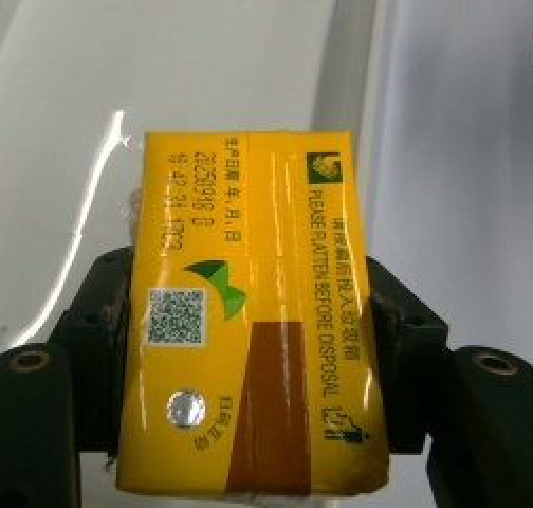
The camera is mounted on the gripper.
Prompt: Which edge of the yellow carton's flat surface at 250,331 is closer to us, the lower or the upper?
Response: lower

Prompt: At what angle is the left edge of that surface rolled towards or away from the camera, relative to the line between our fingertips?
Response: away by 1°

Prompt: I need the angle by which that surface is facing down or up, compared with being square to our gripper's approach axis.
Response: up by 41°

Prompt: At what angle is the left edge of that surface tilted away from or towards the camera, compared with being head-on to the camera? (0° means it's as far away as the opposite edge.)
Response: towards by 6°

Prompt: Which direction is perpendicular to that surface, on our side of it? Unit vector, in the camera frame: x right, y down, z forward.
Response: x=0.12, y=-0.38, z=-0.92

